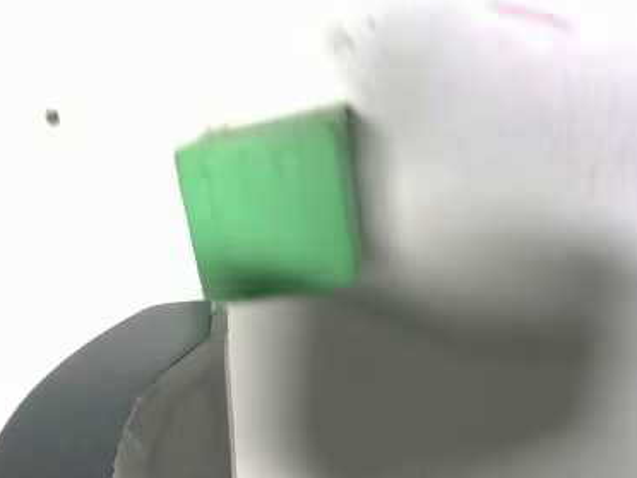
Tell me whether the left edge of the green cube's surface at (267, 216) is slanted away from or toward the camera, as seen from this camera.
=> away
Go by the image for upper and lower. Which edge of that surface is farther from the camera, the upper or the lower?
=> lower
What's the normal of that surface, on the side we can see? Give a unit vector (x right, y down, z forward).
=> (-0.09, 0.21, -0.97)
